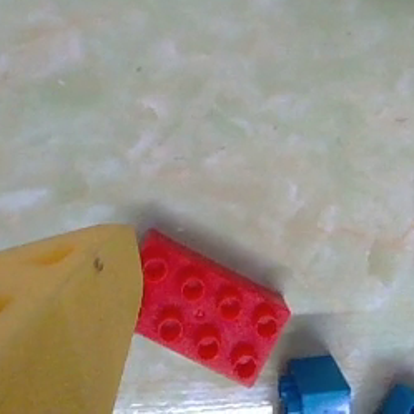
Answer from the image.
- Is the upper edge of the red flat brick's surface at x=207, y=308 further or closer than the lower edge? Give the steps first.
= Normal (right, down, forward): (0.07, 0.15, -0.99)
Result: closer
